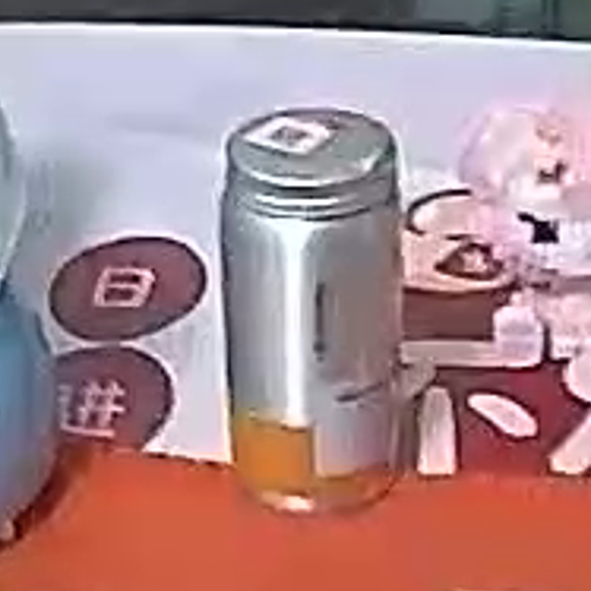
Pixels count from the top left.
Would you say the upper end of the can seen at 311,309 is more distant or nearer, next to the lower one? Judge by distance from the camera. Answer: nearer
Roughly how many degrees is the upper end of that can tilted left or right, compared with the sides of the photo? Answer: 0 deg
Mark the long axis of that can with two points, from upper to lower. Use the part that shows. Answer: 311,108 and 313,510
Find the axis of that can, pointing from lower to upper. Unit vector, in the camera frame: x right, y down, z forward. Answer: x=-0.01, y=-0.90, z=-0.44
